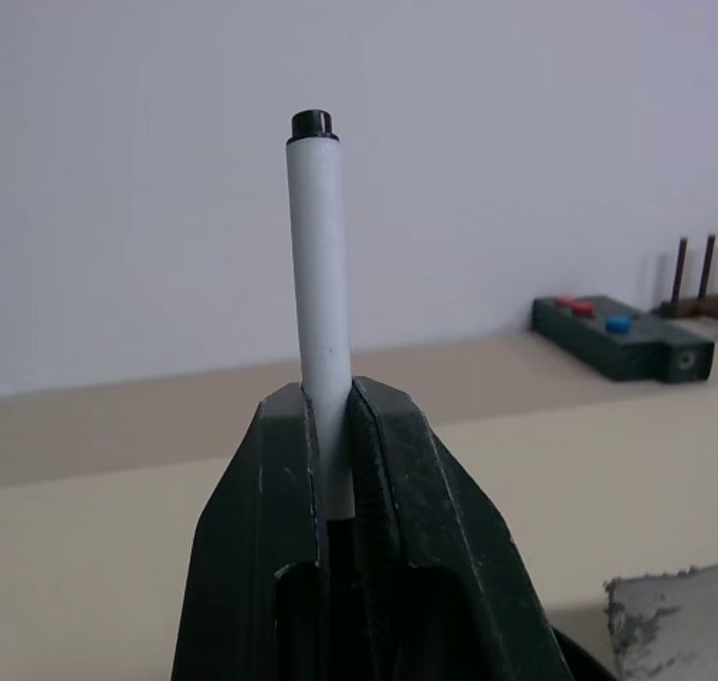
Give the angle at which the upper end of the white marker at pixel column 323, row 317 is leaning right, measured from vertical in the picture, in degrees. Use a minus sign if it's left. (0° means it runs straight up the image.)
-4
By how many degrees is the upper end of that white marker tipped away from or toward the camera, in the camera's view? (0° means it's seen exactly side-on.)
away by 6°
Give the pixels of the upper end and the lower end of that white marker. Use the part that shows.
column 308, row 110 and column 338, row 519
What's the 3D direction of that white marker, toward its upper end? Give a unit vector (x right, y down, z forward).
[-0.07, -1.00, 0.05]
